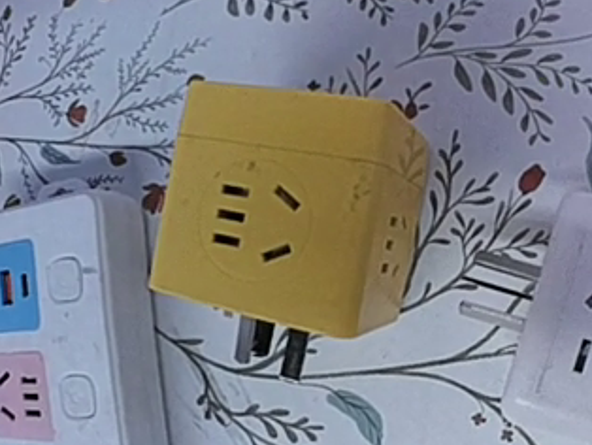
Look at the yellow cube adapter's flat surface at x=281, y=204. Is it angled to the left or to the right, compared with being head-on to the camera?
to the left
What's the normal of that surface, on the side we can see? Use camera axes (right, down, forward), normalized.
x=-0.37, y=-0.06, z=-0.93
